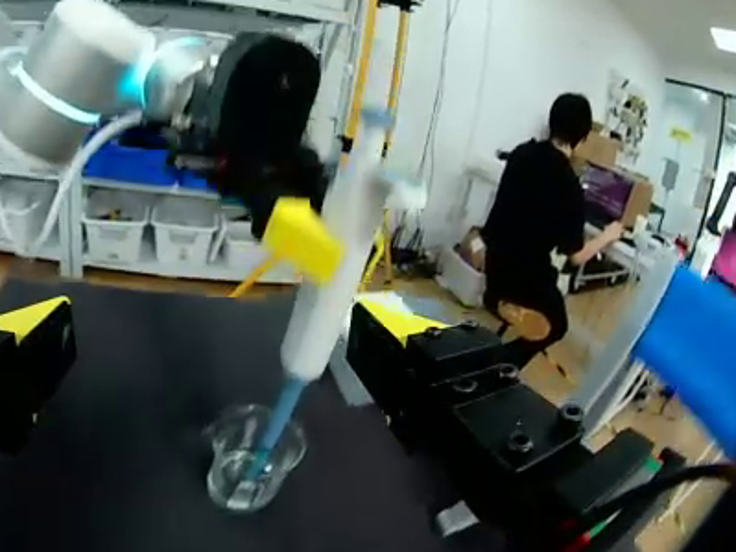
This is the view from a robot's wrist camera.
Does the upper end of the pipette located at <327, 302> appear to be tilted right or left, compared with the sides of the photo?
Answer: right
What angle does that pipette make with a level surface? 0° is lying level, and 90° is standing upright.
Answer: 88°
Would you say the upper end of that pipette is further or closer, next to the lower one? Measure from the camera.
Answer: closer
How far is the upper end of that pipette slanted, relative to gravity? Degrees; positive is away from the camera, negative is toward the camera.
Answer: 0
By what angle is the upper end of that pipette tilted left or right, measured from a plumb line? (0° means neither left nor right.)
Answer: right by 2°
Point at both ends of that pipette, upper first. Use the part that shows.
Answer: <381, 112> and <249, 480>
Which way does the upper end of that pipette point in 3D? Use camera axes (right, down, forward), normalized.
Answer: (0.30, -0.84, -0.46)
